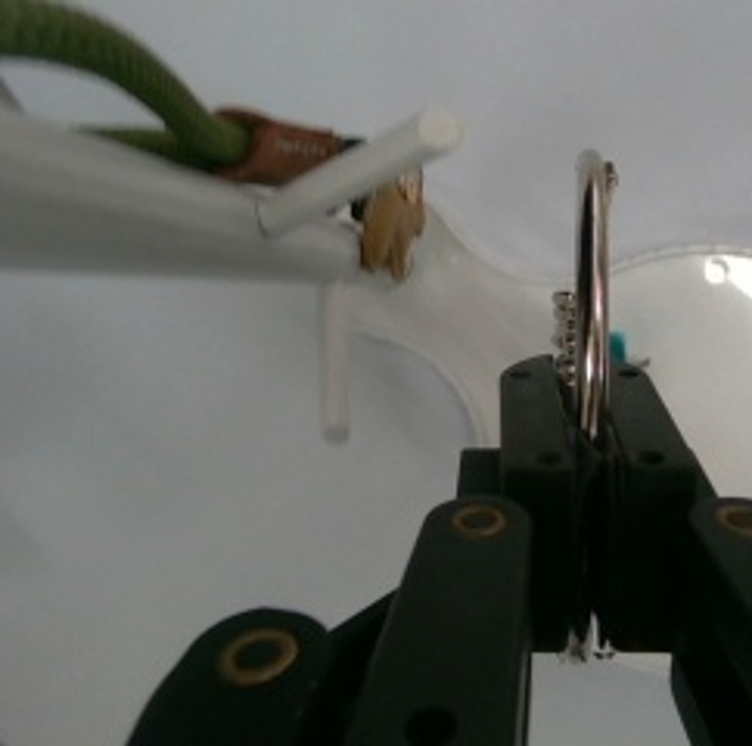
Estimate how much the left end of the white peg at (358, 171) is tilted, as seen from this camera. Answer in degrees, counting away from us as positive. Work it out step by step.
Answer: Ends: left (257, 222); right (458, 122)
Axis, right to left (right, down, forward): x=-0.61, y=0.11, z=0.78
Result: 49
